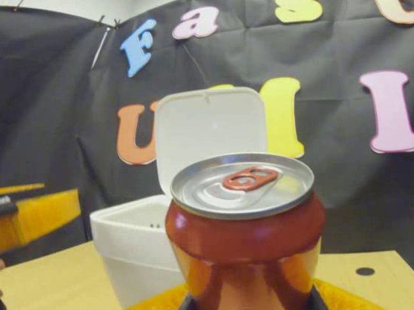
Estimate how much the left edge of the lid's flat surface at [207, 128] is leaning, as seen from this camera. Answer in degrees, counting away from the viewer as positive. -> 19
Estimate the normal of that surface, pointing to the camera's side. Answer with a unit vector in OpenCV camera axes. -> x=-0.33, y=0.11, z=-0.94
